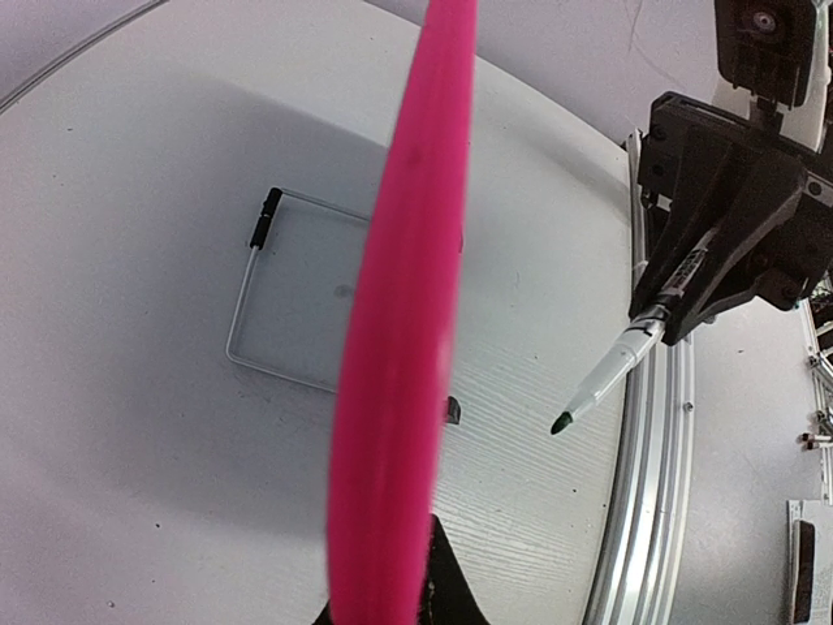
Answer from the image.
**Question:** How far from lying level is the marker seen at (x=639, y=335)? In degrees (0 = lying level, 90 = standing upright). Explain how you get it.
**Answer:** Ends: upper (x=717, y=228); lower (x=553, y=434)
Axis, lower to upper (right, down, forward): (0.75, -0.59, 0.30)
Up: (0.35, -0.42, -0.84)
Result: 15 degrees.

